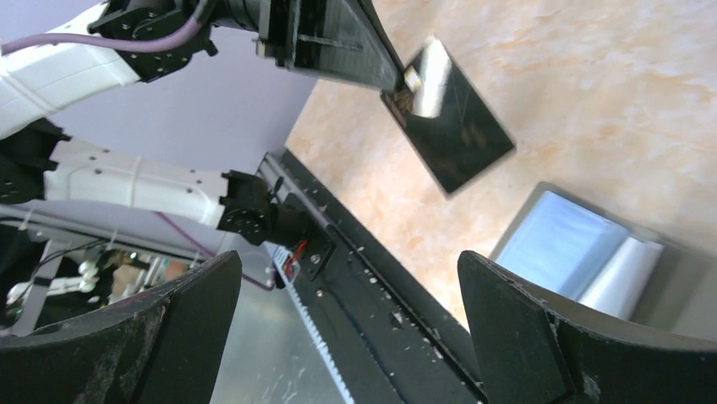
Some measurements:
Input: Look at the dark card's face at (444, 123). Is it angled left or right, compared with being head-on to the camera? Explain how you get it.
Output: Normal (right, down, forward): x=-0.59, y=0.13, z=-0.80
Result: left
